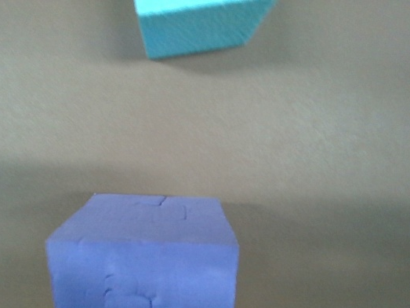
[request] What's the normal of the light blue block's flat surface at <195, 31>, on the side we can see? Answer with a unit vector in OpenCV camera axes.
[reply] (0.13, 0.99, -0.02)
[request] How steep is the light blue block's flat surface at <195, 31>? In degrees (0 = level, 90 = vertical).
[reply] 89 degrees.
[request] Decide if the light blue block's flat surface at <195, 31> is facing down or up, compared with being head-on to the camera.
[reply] Down.
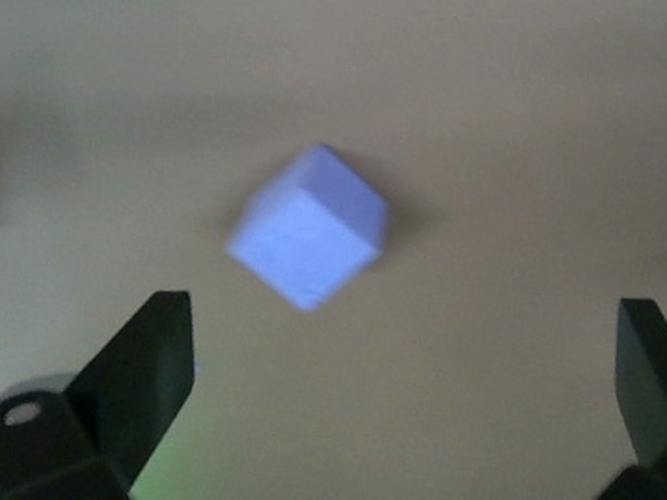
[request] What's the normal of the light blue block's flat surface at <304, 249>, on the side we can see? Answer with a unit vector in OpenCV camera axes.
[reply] (-0.14, 0.52, -0.84)
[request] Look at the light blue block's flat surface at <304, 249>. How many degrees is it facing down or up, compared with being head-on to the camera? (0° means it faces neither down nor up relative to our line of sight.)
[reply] 32 degrees down.
